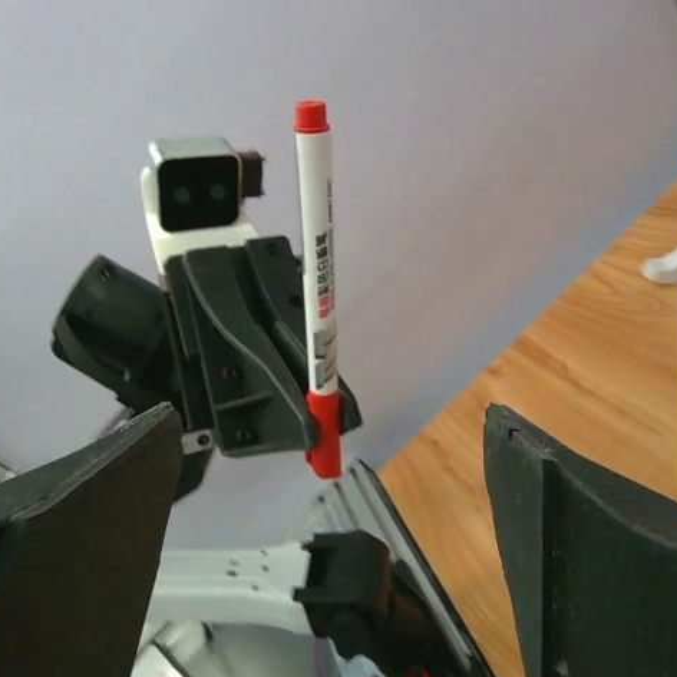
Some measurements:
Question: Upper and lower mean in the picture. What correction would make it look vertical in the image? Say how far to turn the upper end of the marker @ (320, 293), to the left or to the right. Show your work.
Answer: Ends: upper (310, 100); lower (329, 478)
Result: Turn it right by 3°.

